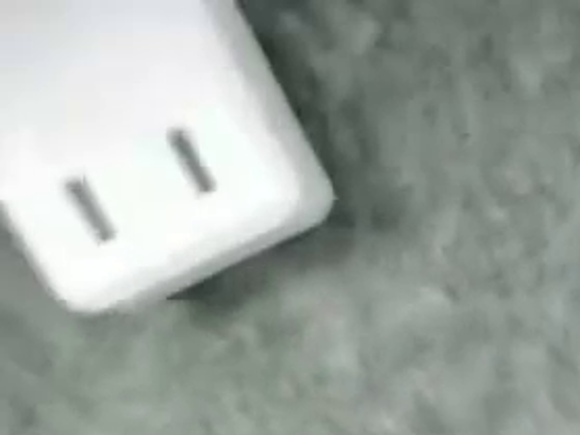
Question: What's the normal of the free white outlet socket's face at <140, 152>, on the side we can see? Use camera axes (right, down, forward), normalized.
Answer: (-0.14, -0.03, -0.99)

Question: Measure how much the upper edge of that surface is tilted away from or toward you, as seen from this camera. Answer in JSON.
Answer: {"direction": "away", "degrees": 4}

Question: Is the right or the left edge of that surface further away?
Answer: The left edge.

